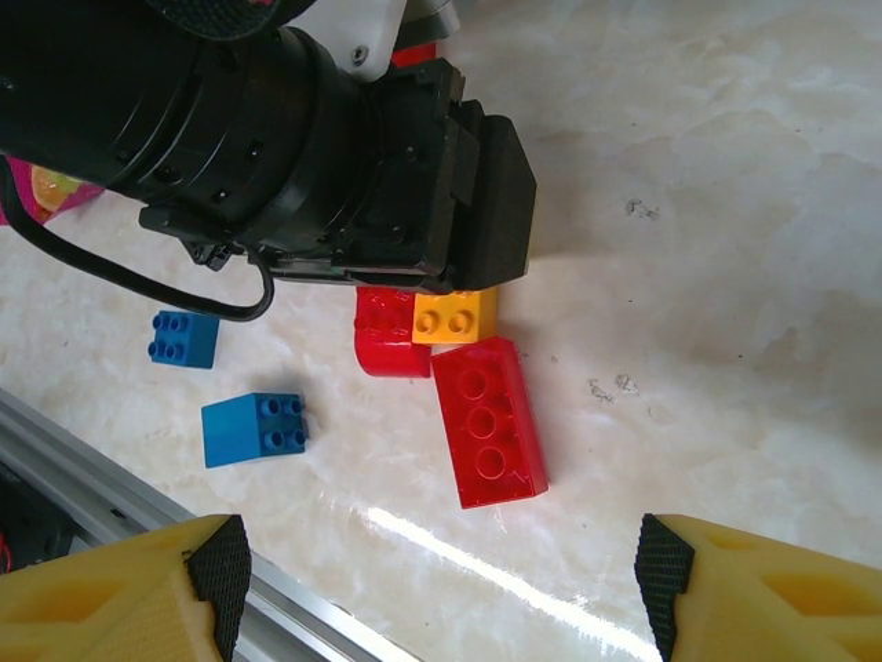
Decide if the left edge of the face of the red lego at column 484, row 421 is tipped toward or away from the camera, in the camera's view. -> away
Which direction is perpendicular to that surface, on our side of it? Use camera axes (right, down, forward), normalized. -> (-0.42, -0.16, -0.89)
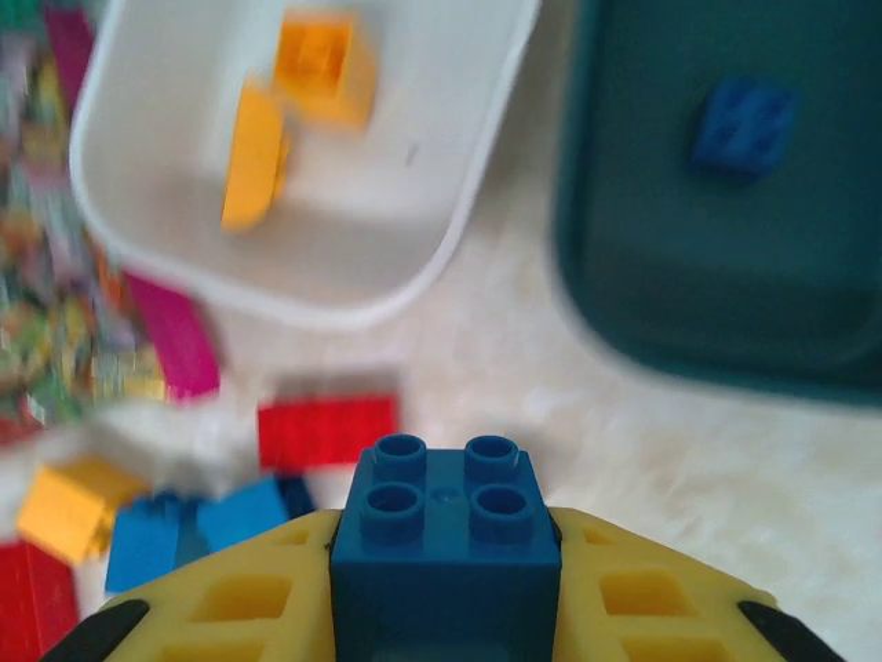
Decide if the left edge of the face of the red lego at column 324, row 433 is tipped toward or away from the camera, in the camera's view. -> away
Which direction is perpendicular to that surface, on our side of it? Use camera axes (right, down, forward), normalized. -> (-0.11, -0.04, -0.99)
